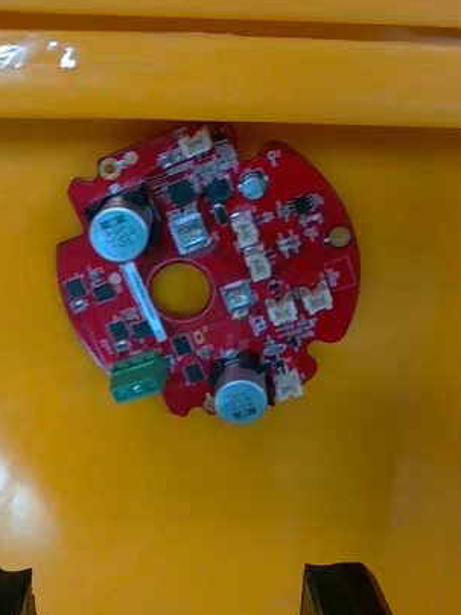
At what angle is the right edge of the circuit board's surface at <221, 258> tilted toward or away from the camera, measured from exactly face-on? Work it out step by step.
Normal (right, down, forward): (0.02, 0.40, -0.92)
Result: 1 deg away

